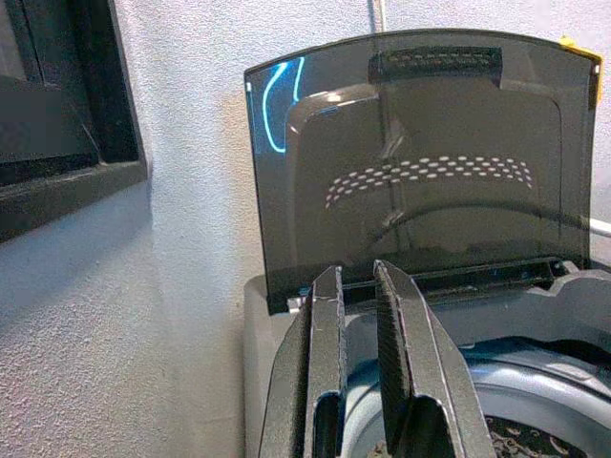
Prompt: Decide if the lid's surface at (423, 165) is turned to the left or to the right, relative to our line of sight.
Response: to the right

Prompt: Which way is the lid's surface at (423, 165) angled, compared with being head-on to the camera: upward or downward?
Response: downward

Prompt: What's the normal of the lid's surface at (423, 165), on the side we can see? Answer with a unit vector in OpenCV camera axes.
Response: [0.15, 0.30, -0.94]

